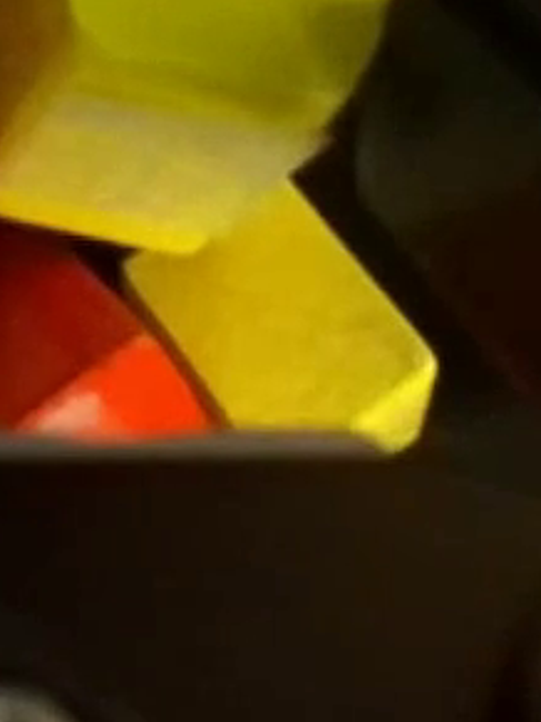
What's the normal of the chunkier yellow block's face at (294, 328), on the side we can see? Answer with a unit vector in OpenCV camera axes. [0.01, -0.04, -1.00]
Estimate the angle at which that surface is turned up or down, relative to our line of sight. 3 degrees up.
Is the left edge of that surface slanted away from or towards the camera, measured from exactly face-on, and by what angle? 2 degrees towards the camera.
